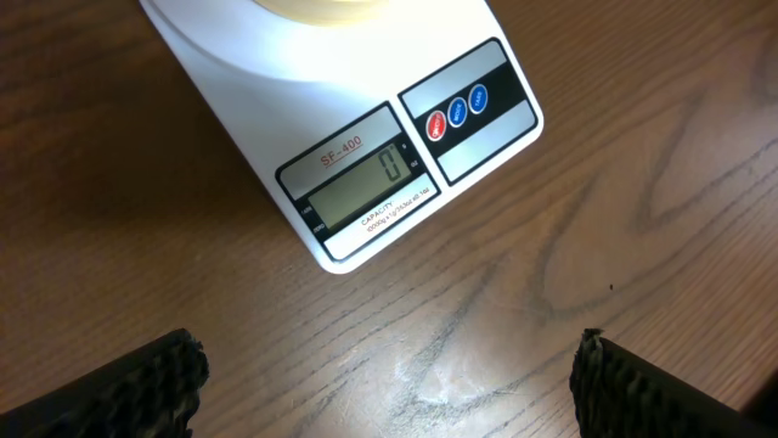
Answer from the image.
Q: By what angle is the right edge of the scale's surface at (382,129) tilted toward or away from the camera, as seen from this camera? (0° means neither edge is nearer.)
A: Away by 15 deg
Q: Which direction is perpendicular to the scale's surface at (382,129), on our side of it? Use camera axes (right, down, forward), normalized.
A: (0.28, 0.06, -0.96)
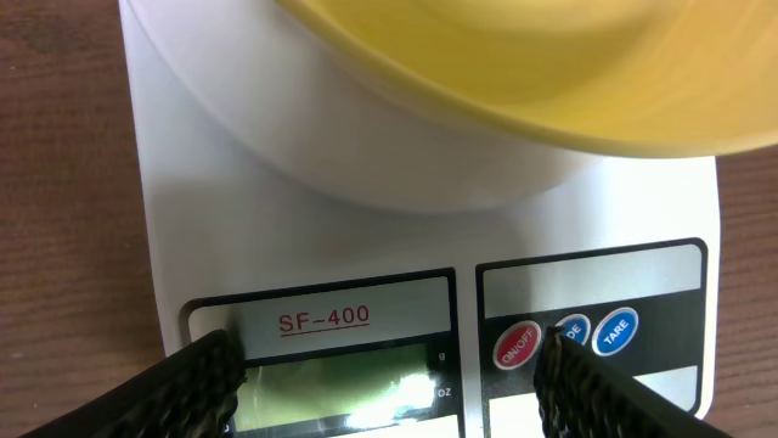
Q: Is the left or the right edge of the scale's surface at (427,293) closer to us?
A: Left
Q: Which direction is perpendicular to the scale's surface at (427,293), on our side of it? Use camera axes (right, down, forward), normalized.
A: (0.12, 0.11, -0.99)
